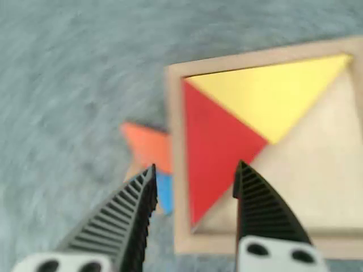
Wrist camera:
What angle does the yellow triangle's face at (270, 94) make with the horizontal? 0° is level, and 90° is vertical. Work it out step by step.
Normal (right, down, forward): x=-0.21, y=-0.14, z=-0.97
Up: x=-0.19, y=-0.12, z=-0.97
Result: 1 degree
